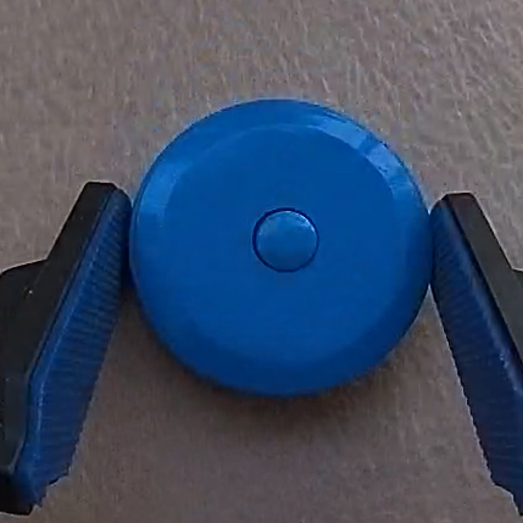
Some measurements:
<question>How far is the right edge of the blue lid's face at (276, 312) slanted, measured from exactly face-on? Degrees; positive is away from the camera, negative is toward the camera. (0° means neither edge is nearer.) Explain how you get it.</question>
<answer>Normal (right, down, forward): x=0.03, y=0.02, z=-1.00
Result: 3</answer>
